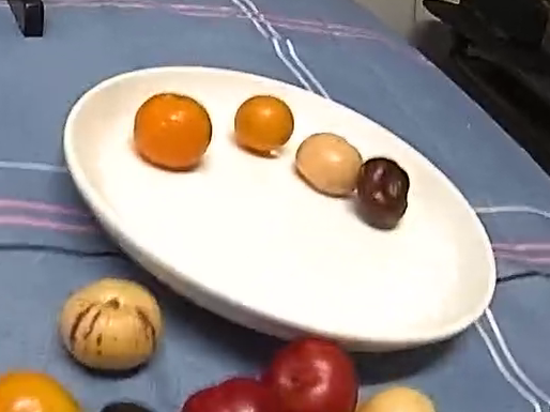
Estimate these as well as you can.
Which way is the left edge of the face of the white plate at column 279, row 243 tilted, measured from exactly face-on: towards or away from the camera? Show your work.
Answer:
Normal (right, down, forward): (0.33, -0.79, -0.52)
Result: Towards
